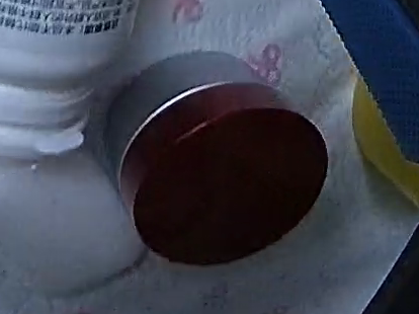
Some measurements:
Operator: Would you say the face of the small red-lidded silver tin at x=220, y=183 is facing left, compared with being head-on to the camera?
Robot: Nope.
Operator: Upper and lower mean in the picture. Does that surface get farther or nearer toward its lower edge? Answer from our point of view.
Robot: Farther.
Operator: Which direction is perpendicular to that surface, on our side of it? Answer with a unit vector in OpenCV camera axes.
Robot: x=0.31, y=0.51, z=-0.80
